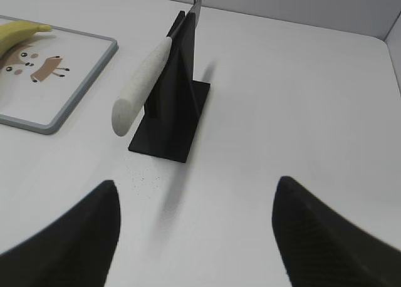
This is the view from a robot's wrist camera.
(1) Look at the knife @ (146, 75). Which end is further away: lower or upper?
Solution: upper
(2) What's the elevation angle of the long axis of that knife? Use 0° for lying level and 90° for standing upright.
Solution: 4°
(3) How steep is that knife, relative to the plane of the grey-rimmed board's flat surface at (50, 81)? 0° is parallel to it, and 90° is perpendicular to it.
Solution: 4°
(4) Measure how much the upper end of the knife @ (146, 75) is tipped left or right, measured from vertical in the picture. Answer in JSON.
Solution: {"direction": "right", "degrees": 33}
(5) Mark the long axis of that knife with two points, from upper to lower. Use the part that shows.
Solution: (183, 17) and (111, 131)
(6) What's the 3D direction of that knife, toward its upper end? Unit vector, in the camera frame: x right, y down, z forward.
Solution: x=0.24, y=-0.71, z=0.66
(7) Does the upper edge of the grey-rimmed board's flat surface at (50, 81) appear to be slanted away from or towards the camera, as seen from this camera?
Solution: away
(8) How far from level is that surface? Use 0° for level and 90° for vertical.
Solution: 1°
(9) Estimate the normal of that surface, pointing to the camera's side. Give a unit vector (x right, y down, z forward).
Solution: x=0.05, y=-0.61, z=-0.79
